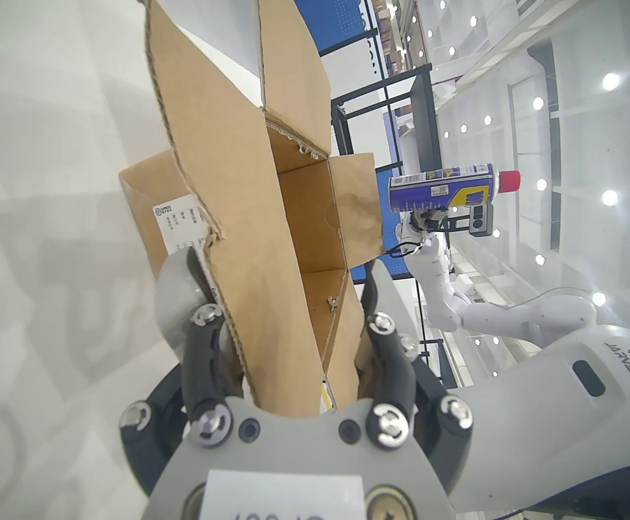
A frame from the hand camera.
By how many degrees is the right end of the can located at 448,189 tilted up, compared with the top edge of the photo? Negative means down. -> 8
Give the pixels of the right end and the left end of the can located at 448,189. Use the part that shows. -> 520,179 and 388,198
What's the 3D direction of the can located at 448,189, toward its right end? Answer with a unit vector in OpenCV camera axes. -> [0.90, -0.05, -0.43]
